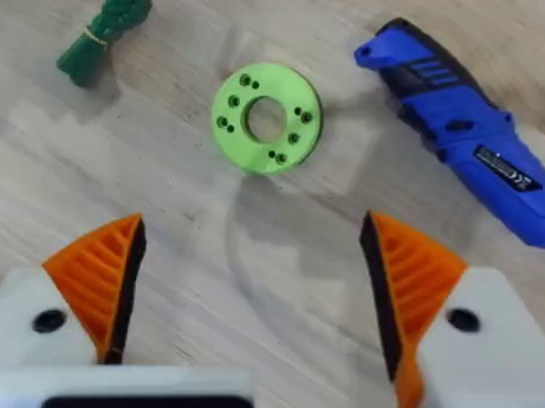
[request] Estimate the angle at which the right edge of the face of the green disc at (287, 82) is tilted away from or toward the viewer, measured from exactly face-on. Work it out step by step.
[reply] Normal (right, down, forward): (-0.15, 0.18, -0.97)
Result: 7 deg toward
